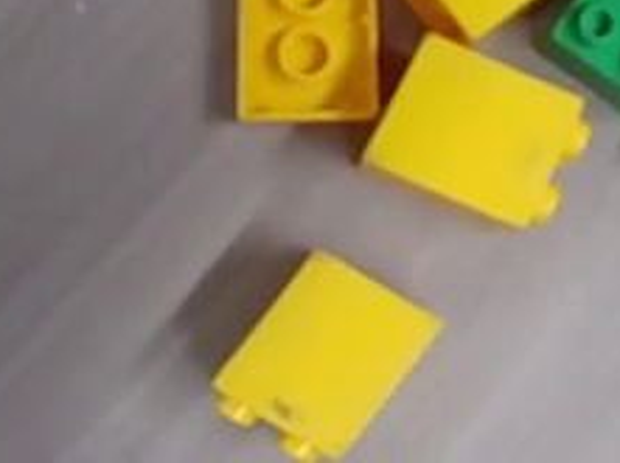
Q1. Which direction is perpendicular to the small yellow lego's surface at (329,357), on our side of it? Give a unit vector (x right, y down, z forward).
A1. [0.02, -0.02, -1.00]

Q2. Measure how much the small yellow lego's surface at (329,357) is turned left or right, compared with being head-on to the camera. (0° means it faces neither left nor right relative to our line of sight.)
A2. 2° right.

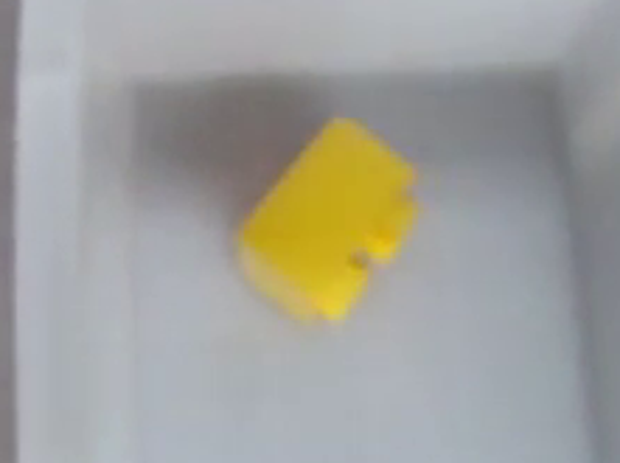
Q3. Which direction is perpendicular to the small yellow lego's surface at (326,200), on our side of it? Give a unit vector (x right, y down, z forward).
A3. [0.02, -0.21, -0.98]

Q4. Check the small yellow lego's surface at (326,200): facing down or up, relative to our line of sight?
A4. Up.

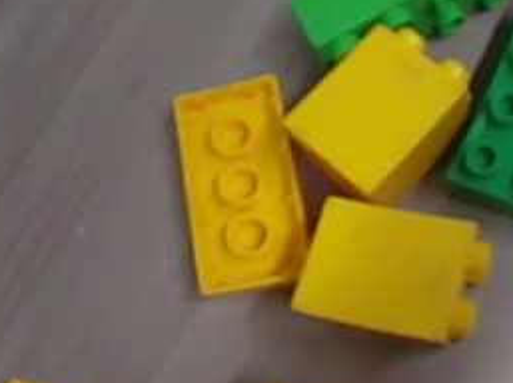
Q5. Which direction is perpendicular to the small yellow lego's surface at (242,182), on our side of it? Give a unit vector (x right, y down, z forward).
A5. [-0.25, -0.27, -0.93]

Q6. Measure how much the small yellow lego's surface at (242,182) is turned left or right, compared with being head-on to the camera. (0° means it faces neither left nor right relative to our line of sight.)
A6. 16° left.

